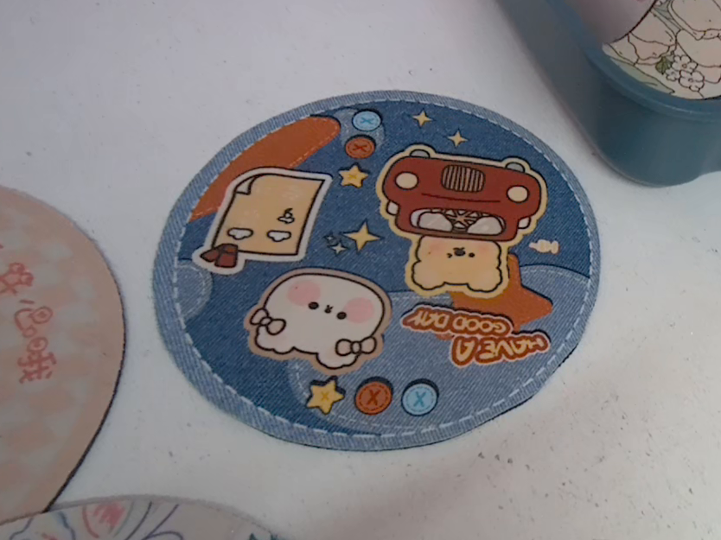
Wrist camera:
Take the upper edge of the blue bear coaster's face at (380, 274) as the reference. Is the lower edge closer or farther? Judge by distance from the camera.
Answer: Closer.
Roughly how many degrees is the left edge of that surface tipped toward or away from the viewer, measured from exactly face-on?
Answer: 10° away.
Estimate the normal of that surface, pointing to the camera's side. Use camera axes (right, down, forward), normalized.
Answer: [-0.18, -0.55, -0.82]
